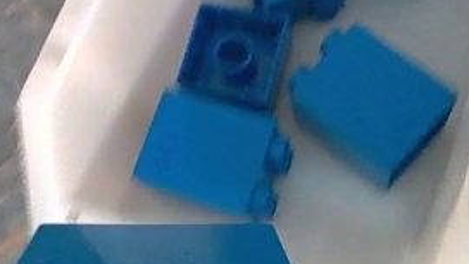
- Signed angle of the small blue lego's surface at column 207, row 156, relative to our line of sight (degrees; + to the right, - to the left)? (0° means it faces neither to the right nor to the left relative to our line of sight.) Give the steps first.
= Normal (right, down, forward): x=-0.18, y=-0.20, z=-0.96
Result: -13
